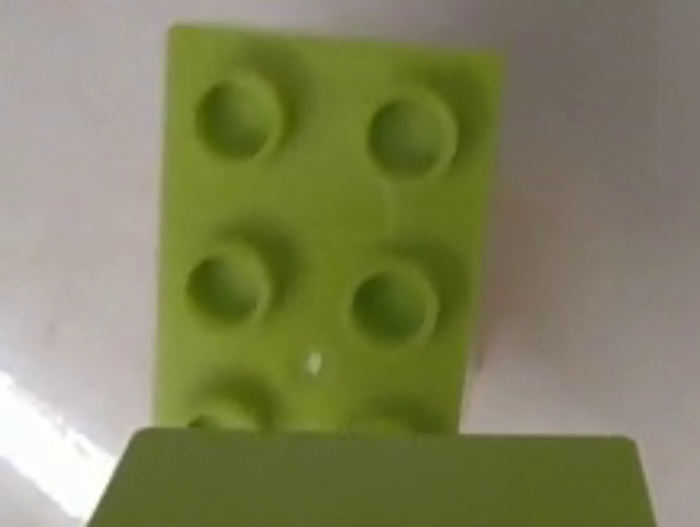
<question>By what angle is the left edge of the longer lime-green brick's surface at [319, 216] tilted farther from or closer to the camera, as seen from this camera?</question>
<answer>farther from the camera by 6°</answer>
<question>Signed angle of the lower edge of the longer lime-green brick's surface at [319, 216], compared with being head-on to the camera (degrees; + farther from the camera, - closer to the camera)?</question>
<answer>7</answer>
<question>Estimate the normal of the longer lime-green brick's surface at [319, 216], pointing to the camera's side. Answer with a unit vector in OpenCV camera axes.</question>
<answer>(-0.08, 0.16, -0.98)</answer>
